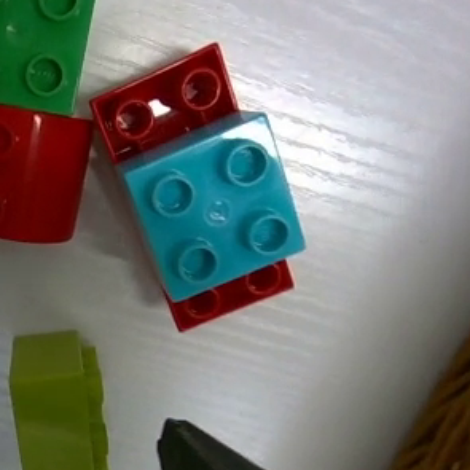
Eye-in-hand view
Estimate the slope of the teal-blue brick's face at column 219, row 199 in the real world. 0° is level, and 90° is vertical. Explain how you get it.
Normal (right, down, forward): x=0.25, y=0.21, z=-0.95
Up: x=0.28, y=0.20, z=-0.94
Result: 2°
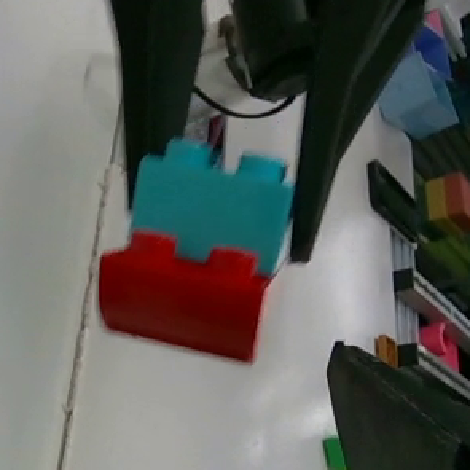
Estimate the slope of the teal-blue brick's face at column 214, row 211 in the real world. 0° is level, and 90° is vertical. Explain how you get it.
Normal (right, down, forward): x=-0.12, y=0.03, z=-0.99
Up: x=0.80, y=-0.25, z=-0.55
Result: 64°
